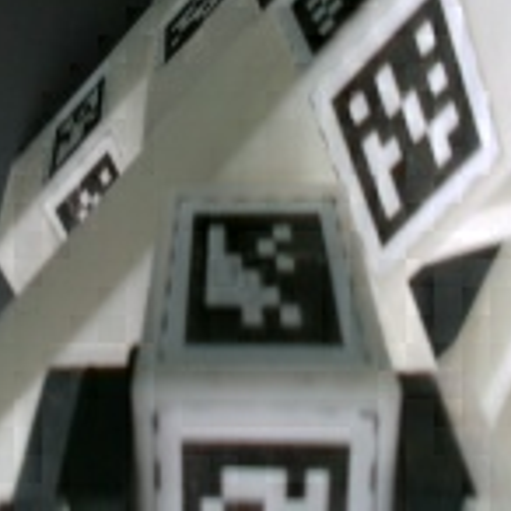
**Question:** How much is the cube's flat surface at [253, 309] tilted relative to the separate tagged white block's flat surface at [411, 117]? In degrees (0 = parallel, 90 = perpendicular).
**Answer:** 88°

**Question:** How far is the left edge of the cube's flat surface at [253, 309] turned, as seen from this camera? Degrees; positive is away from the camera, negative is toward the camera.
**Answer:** -3

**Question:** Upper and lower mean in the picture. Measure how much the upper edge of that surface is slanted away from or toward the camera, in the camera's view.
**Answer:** Away from the camera by 56°

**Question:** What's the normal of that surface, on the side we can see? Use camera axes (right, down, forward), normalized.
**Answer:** x=0.03, y=-0.86, z=-0.51

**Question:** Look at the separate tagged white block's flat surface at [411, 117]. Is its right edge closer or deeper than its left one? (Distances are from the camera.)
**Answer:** Deeper

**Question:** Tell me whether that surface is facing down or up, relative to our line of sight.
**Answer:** Down

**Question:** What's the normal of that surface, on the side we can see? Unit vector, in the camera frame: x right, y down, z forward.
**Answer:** x=0.13, y=0.47, z=-0.87

